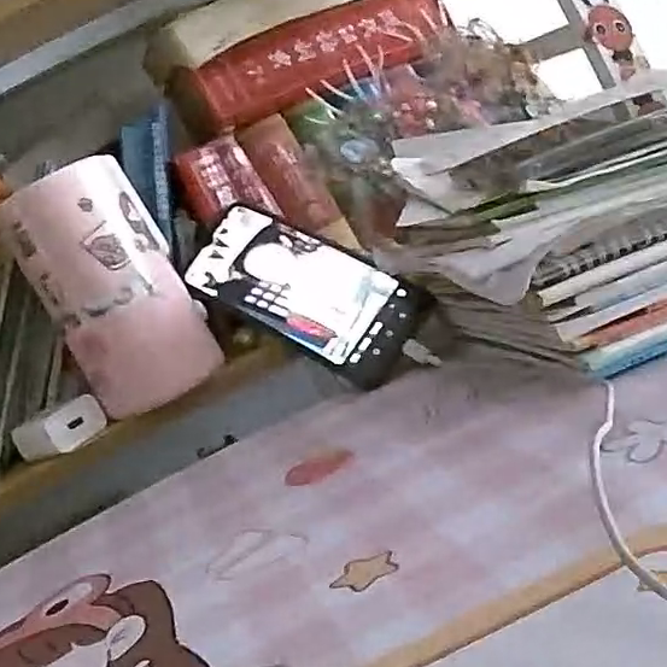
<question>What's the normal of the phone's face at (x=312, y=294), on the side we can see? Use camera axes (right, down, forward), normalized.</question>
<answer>x=-0.27, y=-0.41, z=-0.87</answer>
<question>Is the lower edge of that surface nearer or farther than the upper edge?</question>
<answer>nearer</answer>
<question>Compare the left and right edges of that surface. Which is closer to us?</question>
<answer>the right edge</answer>
